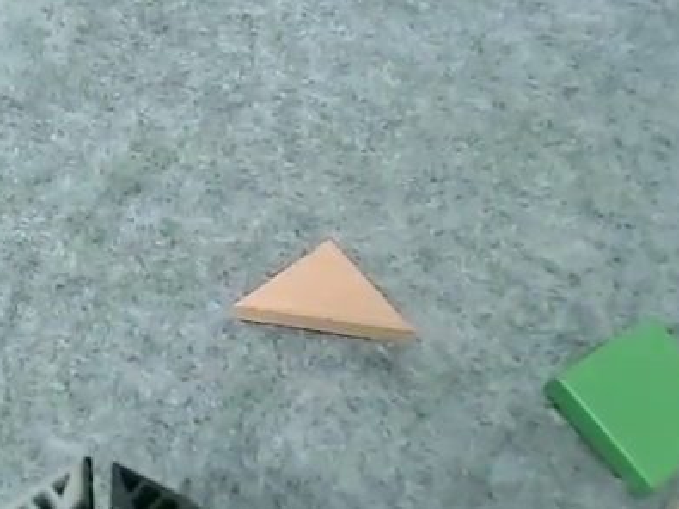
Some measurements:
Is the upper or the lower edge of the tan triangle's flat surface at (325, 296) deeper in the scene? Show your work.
Normal (right, down, forward): (0.21, -0.56, -0.80)
Result: Upper.
